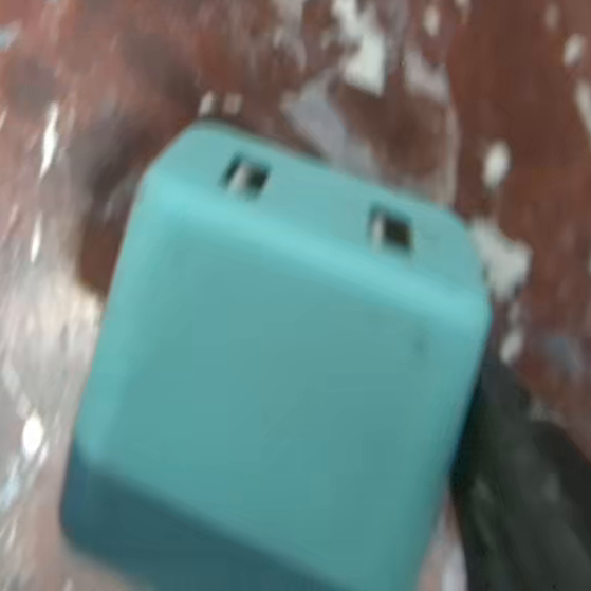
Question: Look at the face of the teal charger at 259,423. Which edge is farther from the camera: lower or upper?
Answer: Lower

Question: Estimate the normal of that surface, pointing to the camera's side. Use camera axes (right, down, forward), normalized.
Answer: (-0.06, 0.38, -0.92)

